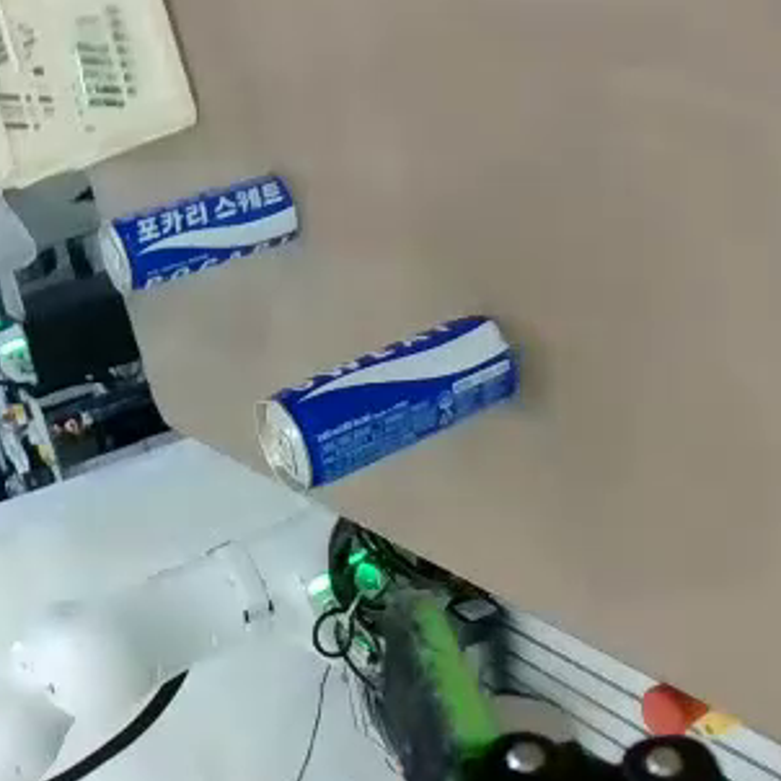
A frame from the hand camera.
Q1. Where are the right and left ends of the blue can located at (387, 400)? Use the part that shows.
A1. (509, 343) and (264, 456)

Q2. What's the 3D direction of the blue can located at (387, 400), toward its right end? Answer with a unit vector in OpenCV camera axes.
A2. [0.81, -0.37, 0.45]

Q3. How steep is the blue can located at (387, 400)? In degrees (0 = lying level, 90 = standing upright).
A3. 87 deg

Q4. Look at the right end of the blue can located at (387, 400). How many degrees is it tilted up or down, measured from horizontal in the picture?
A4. 25 deg up

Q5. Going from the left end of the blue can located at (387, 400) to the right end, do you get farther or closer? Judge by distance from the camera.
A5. farther

